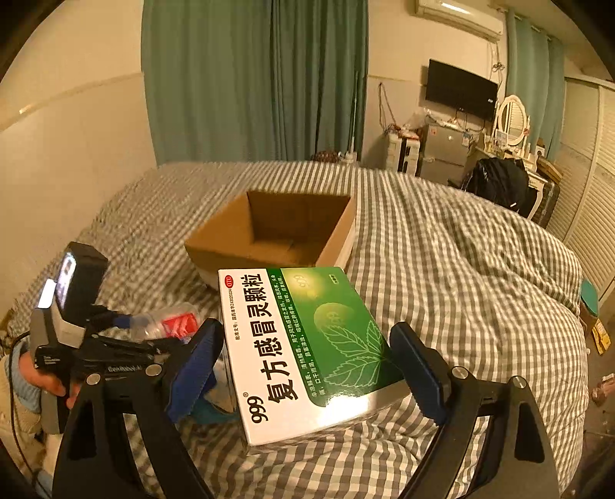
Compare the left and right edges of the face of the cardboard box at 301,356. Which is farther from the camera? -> Right
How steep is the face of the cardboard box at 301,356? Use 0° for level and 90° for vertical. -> 16°
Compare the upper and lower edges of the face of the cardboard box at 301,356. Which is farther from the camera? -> Upper
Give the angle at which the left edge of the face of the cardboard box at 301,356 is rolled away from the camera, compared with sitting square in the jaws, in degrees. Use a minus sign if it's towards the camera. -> -12
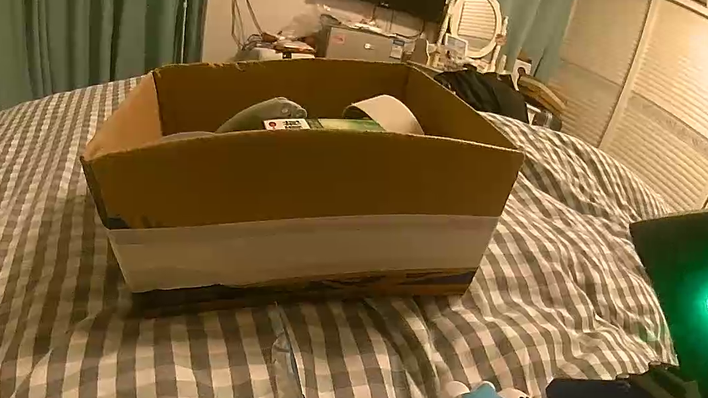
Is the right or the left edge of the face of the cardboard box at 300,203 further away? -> Right
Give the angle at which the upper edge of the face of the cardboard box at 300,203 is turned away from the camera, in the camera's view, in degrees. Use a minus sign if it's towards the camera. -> -30
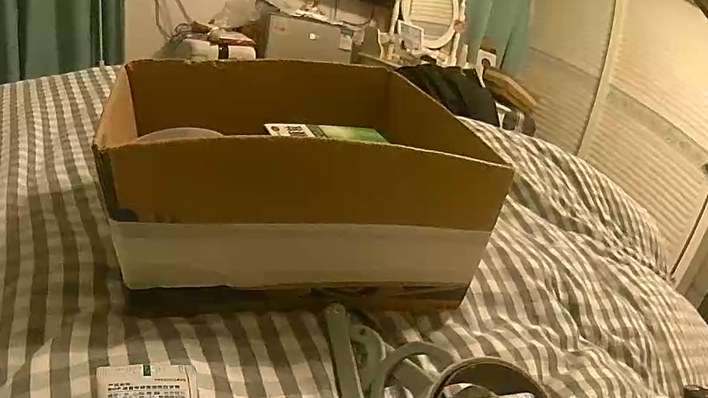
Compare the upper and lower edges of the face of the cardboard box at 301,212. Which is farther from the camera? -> Lower
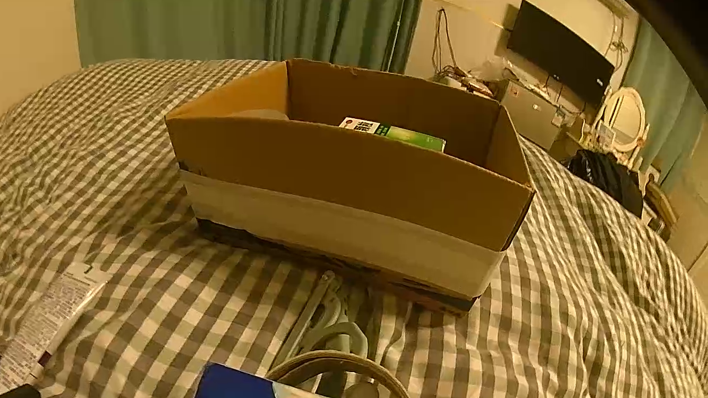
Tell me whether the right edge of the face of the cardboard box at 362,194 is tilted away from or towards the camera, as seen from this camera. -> Towards
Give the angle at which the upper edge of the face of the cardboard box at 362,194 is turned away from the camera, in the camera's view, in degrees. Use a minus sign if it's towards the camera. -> -30
